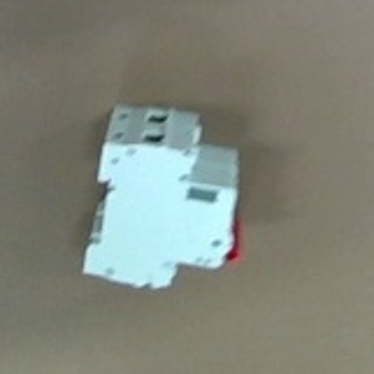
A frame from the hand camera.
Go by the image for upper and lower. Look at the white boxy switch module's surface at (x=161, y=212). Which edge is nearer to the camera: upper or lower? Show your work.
Normal (right, down, forward): x=-0.05, y=0.55, z=-0.83
Result: Upper
